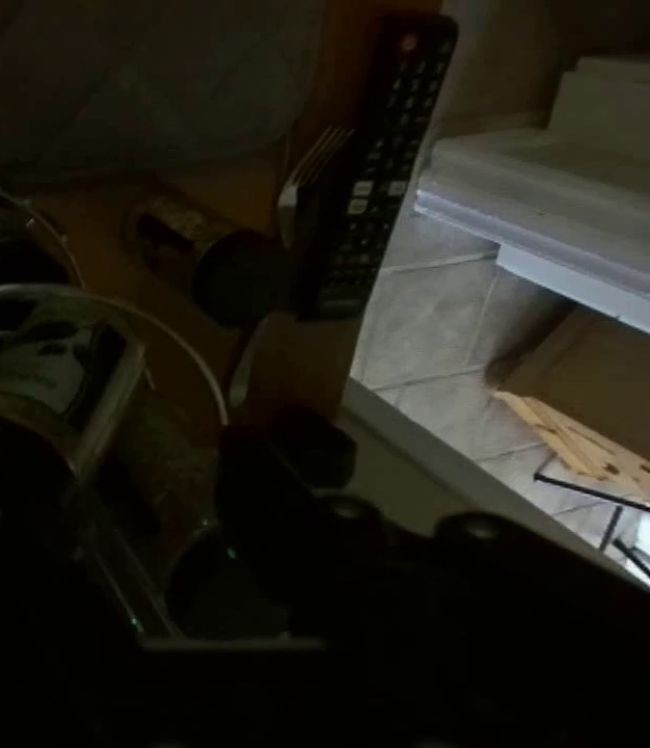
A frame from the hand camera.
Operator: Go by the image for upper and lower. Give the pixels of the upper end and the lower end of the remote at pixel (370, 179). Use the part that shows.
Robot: (426, 14) and (322, 325)
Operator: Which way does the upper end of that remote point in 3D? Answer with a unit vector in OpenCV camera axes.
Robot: x=0.28, y=-0.86, z=-0.42
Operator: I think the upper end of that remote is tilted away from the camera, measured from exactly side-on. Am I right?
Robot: no
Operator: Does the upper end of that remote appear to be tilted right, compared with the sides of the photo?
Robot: yes
